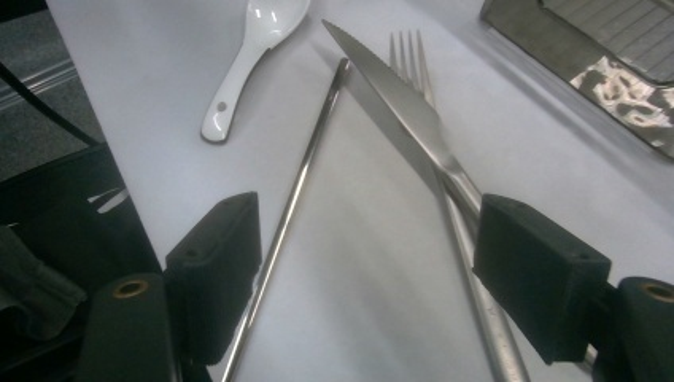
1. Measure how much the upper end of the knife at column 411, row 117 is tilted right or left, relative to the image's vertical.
Left by 38°.
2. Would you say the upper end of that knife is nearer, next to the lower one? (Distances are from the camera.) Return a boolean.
False
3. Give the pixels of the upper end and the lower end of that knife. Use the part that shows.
column 331, row 14 and column 490, row 218
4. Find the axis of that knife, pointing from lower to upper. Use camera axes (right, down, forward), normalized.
x=-0.51, y=-0.80, z=0.32
